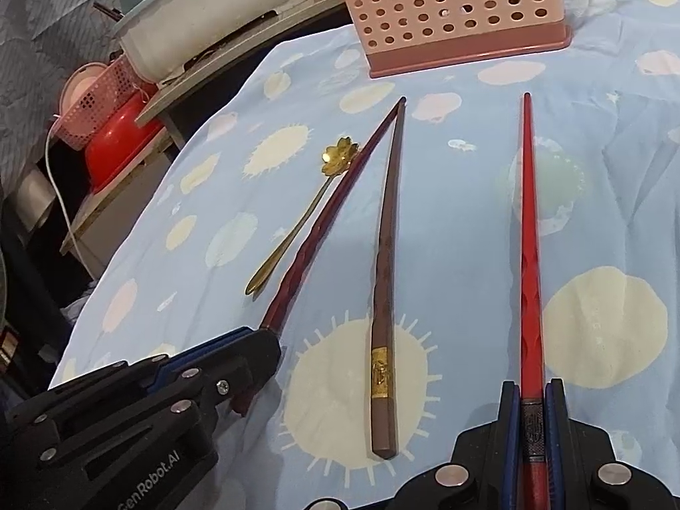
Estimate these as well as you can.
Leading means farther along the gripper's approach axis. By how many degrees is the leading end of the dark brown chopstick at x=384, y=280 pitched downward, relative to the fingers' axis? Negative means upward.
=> -37
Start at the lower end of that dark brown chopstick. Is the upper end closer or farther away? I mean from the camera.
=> farther away
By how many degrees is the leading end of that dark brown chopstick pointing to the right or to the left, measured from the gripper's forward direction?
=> to the left by 14 degrees
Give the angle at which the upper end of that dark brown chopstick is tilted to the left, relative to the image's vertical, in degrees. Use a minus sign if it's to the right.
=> -3
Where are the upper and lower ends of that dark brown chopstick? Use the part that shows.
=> x=402, y=103 and x=385, y=459
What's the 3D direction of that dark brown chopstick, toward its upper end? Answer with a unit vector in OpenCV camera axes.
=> (0.11, -0.71, 0.69)
